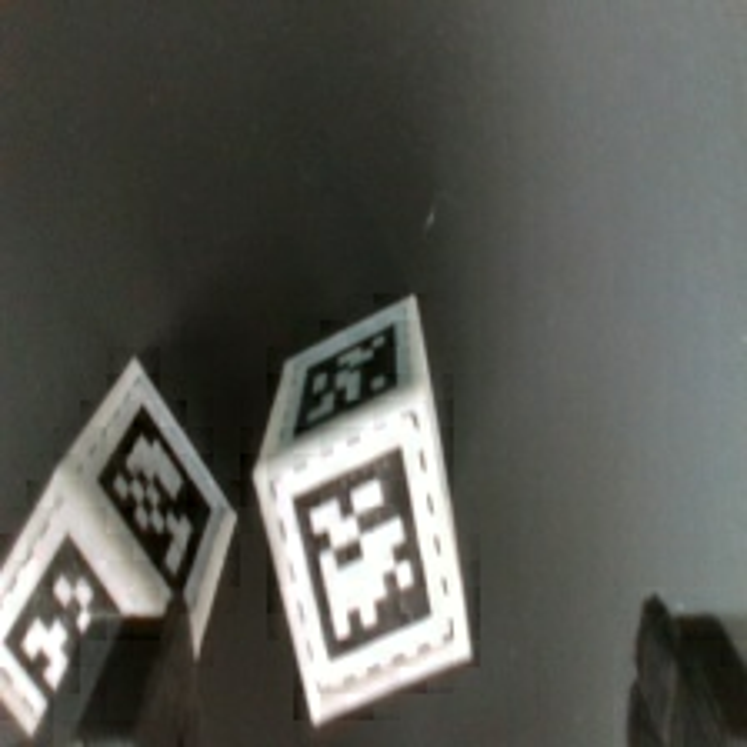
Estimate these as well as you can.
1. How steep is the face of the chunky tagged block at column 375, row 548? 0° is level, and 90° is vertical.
1 degree
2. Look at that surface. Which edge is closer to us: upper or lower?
the upper edge
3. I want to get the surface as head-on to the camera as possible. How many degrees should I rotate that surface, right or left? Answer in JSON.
{"turn": "right", "degrees": 1}
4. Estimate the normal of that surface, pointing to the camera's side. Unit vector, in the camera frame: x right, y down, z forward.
x=-0.01, y=0.33, z=-0.94
